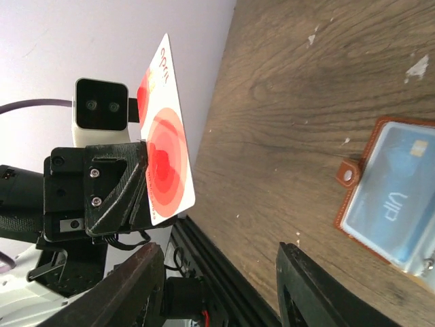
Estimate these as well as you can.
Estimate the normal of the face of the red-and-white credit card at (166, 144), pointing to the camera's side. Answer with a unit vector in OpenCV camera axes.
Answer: (-0.83, 0.00, -0.56)
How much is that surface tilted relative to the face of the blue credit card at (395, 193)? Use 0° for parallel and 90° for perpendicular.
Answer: 16 degrees
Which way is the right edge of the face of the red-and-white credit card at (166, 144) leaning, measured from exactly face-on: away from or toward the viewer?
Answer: Toward the viewer
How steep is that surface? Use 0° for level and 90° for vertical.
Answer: 16 degrees
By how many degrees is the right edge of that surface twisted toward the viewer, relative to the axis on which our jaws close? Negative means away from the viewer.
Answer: 56
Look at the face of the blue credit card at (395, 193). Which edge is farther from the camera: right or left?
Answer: The left edge
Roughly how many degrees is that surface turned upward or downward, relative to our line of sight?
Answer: 10 degrees upward
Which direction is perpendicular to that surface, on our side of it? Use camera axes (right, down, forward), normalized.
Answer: (-0.89, -0.21, -0.39)
